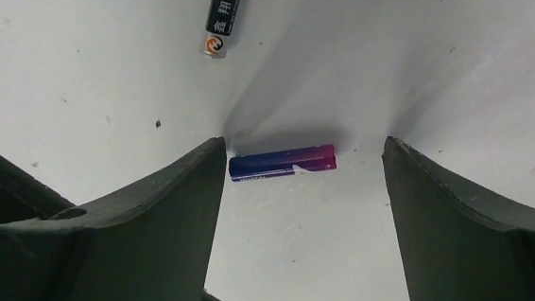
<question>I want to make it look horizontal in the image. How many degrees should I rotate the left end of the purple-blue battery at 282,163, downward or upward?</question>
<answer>Turn it upward by 7 deg</answer>
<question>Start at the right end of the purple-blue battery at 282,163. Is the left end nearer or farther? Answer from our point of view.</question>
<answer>Farther</answer>
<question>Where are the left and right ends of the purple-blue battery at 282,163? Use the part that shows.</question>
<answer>229,170 and 335,156</answer>
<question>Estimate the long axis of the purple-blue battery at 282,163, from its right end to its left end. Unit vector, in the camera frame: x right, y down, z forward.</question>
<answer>[-0.97, 0.12, 0.19]</answer>
